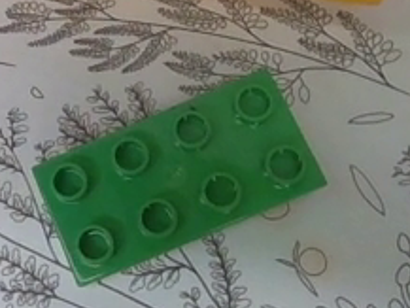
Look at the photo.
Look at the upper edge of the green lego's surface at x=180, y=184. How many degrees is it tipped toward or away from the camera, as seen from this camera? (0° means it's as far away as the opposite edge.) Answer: Away from the camera by 7 degrees
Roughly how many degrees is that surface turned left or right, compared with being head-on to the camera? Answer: Right by 2 degrees
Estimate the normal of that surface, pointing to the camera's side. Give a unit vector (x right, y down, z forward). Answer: [0.07, -0.16, -0.98]
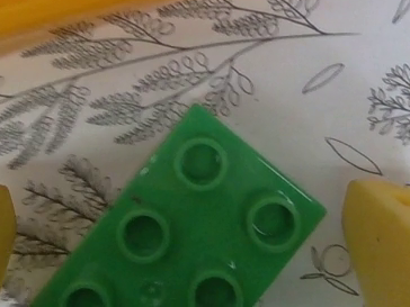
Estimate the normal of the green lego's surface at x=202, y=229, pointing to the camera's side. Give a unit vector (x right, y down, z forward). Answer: [0.04, 0.12, -0.99]
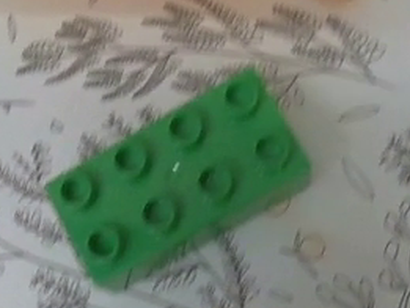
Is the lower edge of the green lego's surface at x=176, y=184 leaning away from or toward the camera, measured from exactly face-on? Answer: Toward the camera
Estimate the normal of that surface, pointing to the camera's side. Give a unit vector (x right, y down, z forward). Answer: [-0.11, -0.30, -0.95]
